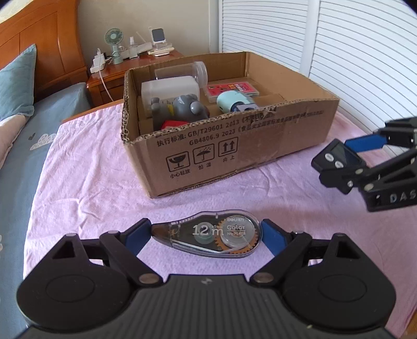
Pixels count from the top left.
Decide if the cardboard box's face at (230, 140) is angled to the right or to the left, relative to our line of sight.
Right

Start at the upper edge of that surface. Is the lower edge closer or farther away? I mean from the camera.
Farther away

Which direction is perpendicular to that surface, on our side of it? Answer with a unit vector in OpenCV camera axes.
(0.36, 0.67, -0.65)

